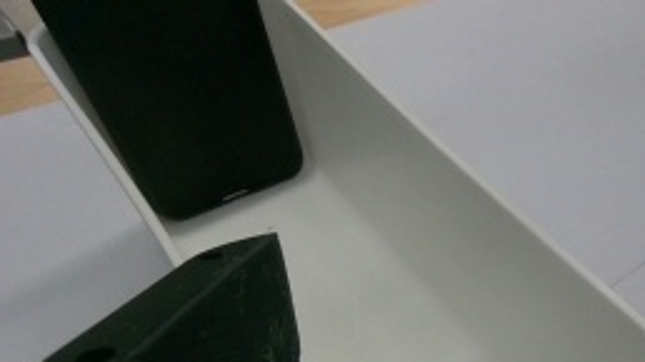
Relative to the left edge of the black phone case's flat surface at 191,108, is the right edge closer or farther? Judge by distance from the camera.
farther
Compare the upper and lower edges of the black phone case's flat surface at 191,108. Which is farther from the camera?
lower
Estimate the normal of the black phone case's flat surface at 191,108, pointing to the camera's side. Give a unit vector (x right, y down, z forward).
x=0.43, y=0.42, z=-0.80
